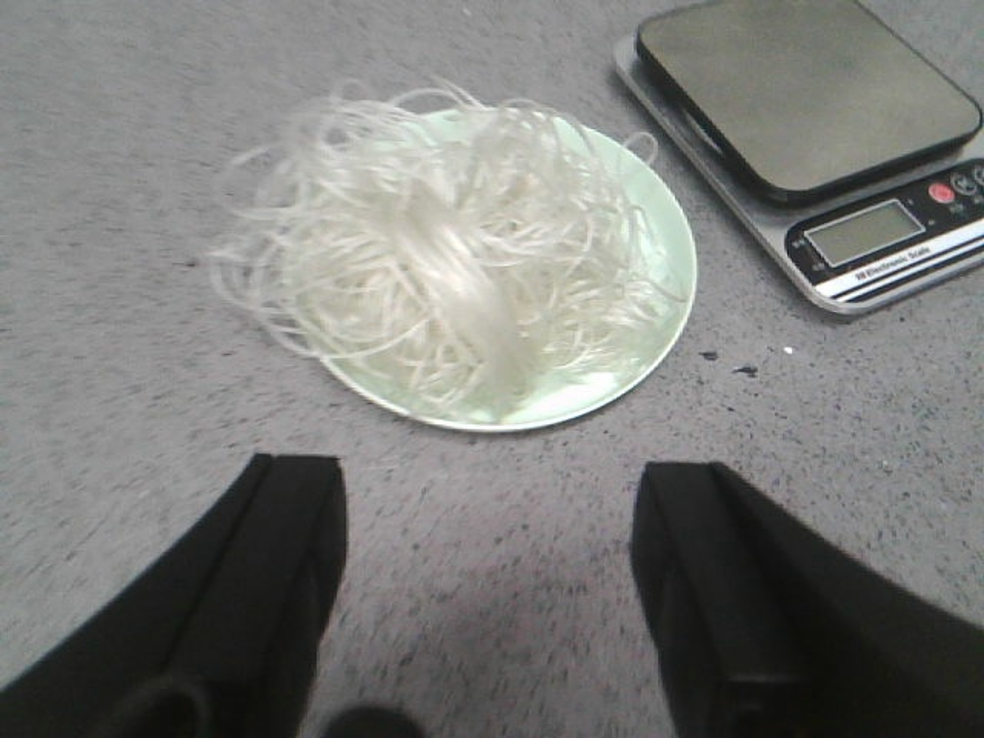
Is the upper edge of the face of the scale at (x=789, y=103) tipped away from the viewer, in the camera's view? Yes
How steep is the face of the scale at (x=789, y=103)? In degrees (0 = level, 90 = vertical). 1°
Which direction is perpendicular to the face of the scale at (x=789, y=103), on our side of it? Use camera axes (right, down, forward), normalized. (0.05, -0.51, -0.86)
